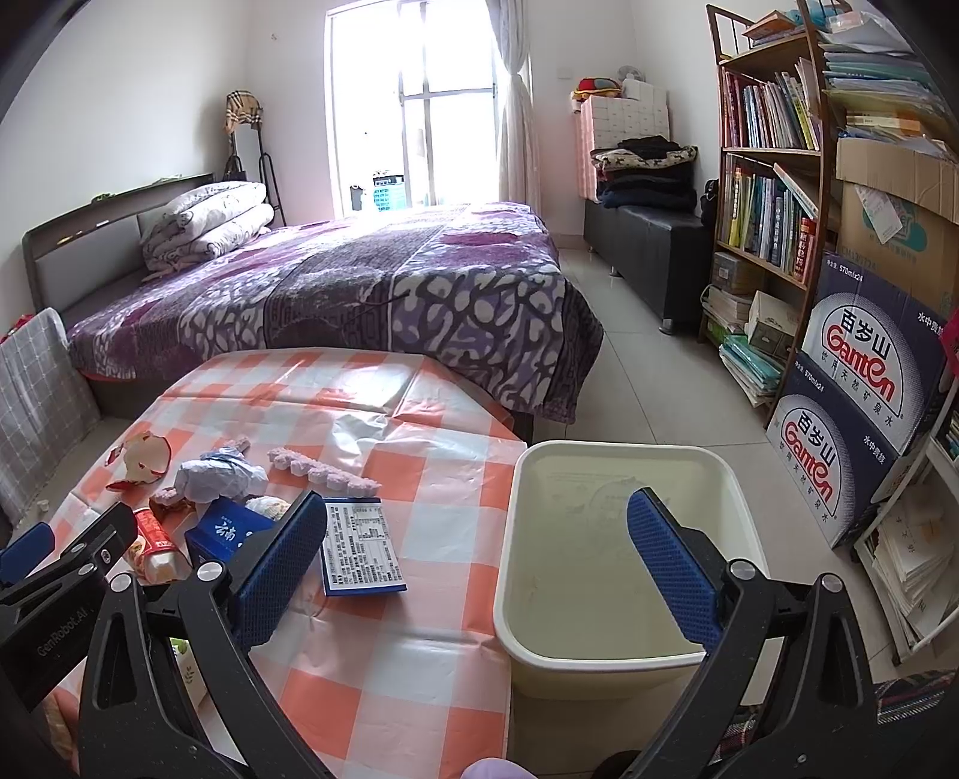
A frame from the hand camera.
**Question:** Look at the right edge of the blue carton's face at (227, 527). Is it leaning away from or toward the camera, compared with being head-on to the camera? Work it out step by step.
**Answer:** Normal (right, down, forward): [-0.07, -0.78, -0.62]
Result: Toward the camera.

